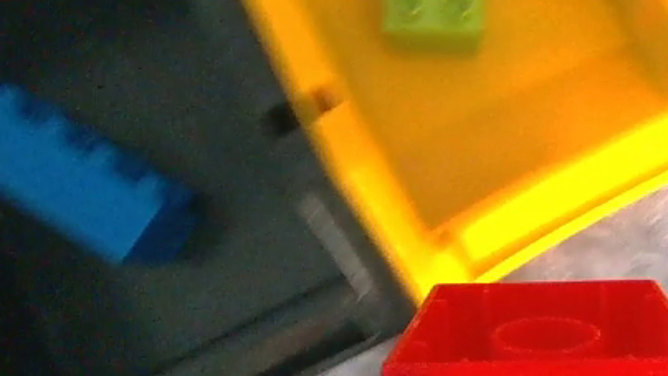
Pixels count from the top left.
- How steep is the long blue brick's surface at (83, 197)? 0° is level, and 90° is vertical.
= 1 deg.
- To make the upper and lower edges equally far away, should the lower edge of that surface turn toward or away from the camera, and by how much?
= Turn it 7 deg away from the camera.
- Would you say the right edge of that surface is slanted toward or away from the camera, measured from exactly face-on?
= Toward the camera.
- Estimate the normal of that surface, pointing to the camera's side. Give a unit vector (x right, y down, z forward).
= [-0.18, -0.12, -0.98]
